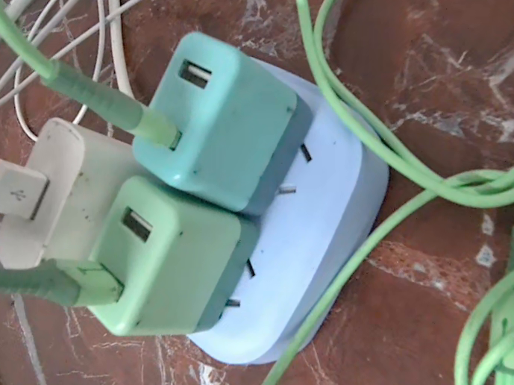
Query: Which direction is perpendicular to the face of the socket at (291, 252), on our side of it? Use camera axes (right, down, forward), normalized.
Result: x=-0.35, y=-0.07, z=-0.93
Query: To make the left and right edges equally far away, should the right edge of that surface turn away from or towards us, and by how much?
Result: Turn it 17 degrees away from us.
